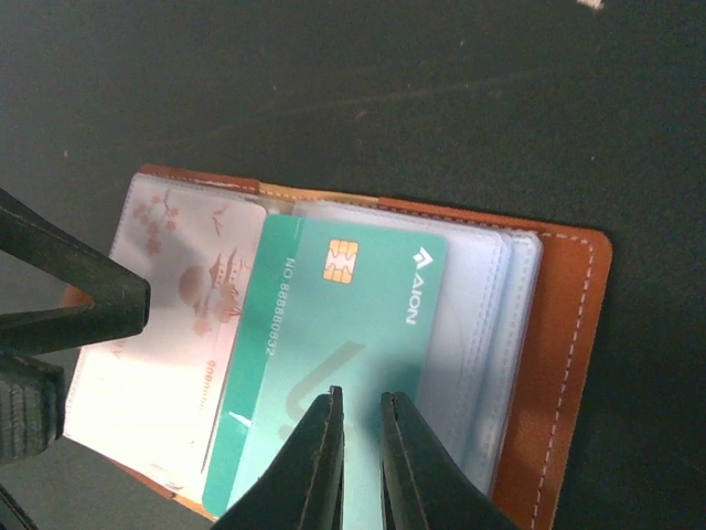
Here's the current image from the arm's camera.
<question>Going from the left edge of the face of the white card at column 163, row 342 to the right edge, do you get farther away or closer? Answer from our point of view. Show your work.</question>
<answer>Normal (right, down, forward): x=-0.35, y=-0.15, z=-0.93
Result: Closer.</answer>
